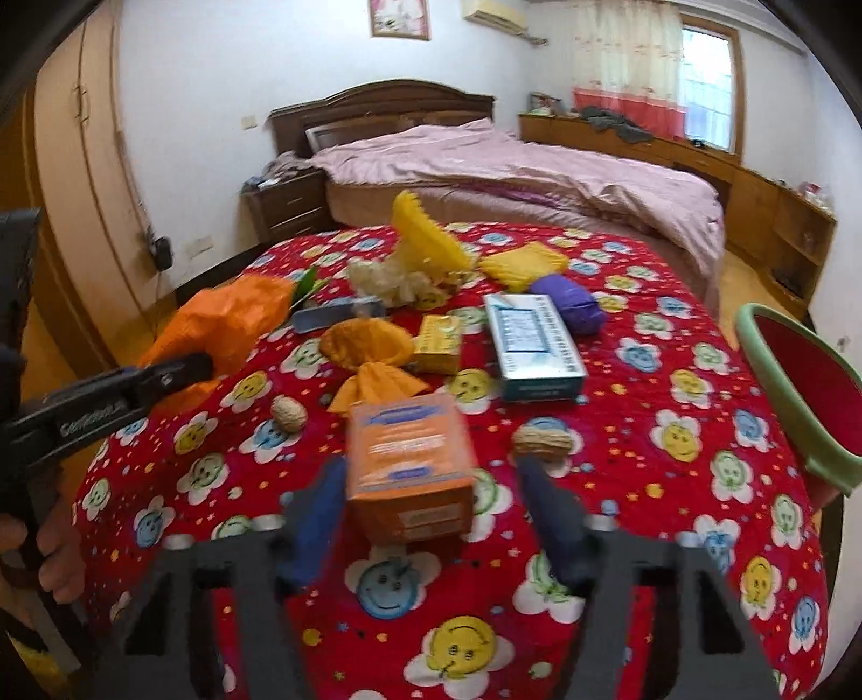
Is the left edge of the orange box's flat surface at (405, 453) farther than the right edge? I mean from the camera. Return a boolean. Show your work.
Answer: Normal (right, down, forward): x=-0.10, y=-0.77, z=-0.63
Result: true
